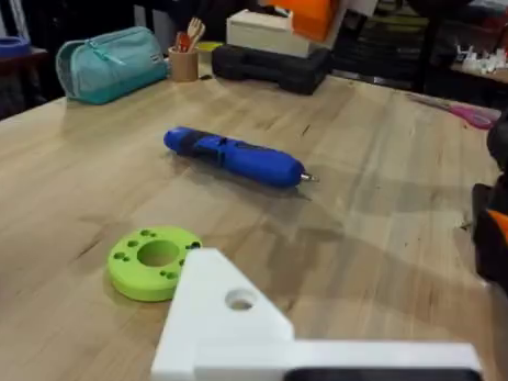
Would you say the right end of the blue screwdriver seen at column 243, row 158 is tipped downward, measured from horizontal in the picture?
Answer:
yep
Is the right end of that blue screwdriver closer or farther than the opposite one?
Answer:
closer
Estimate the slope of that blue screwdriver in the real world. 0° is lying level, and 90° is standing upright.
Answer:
0 degrees
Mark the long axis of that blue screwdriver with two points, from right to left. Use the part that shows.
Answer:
column 316, row 181 and column 165, row 134
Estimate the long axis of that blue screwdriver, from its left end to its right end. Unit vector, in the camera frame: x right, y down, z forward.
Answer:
[0.88, 0.30, -0.37]
